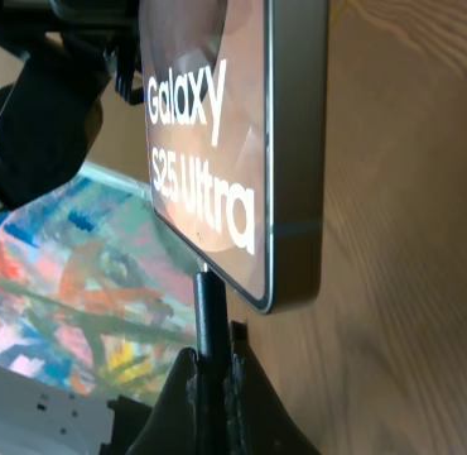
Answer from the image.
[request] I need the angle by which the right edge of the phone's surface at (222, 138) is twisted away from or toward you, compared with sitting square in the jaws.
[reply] toward me by 71°
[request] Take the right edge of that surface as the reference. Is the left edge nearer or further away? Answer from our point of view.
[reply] further away
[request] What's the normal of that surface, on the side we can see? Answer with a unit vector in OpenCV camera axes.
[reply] x=-0.92, y=0.11, z=-0.38
